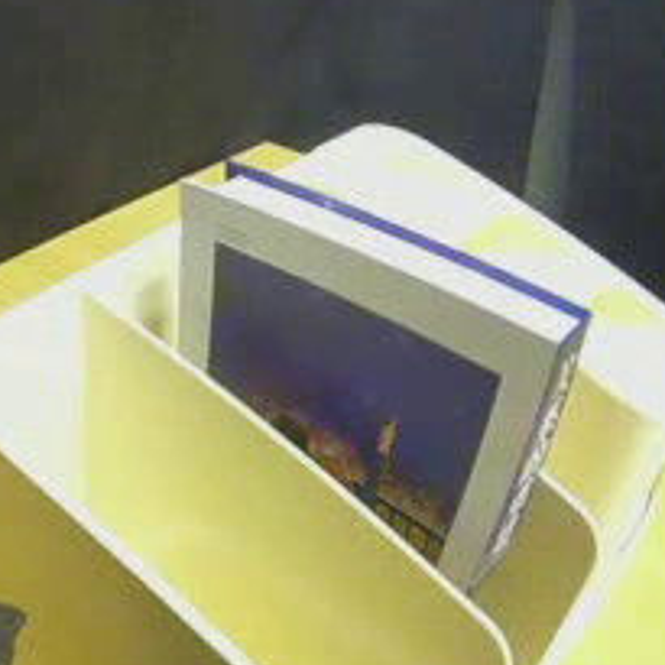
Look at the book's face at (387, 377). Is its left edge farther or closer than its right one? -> farther
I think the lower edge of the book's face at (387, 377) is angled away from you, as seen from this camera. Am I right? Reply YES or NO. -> YES
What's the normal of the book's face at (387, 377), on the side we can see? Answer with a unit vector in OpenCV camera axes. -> (-0.56, 0.39, -0.73)
